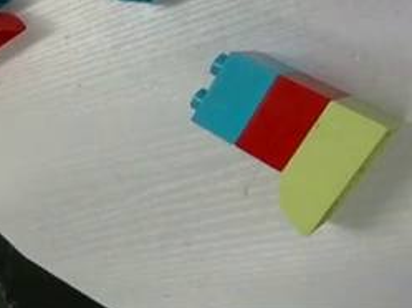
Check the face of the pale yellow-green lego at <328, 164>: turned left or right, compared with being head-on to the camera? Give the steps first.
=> Normal (right, down, forward): (-0.34, 0.12, -0.93)
Result: Left
